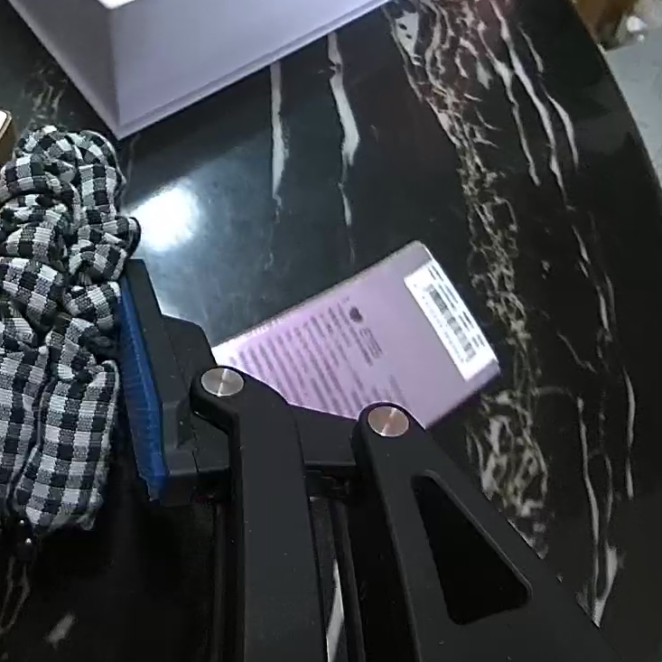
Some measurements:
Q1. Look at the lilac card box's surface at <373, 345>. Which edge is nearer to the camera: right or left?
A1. Left.

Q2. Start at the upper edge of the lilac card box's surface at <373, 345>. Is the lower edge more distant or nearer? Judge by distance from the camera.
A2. Nearer.

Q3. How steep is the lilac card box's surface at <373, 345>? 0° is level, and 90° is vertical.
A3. 0 deg.

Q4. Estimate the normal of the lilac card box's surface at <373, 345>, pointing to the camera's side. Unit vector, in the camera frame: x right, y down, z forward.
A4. [0.28, -0.32, -0.91]

